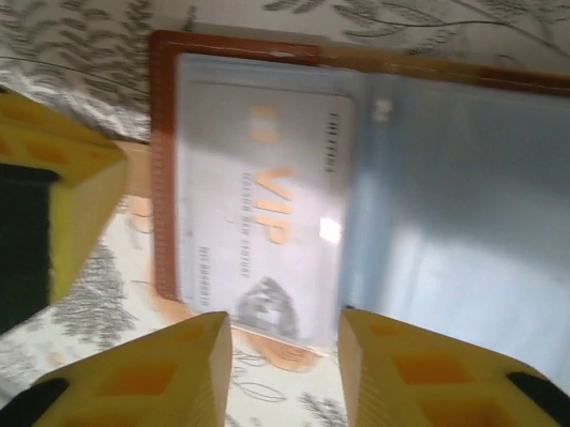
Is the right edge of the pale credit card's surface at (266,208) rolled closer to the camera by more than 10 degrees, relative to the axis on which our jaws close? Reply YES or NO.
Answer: YES
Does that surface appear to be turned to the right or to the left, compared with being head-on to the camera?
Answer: To the left
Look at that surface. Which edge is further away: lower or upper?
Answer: The lower edge
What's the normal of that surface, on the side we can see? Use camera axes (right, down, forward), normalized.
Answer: [-0.36, 0.38, -0.85]
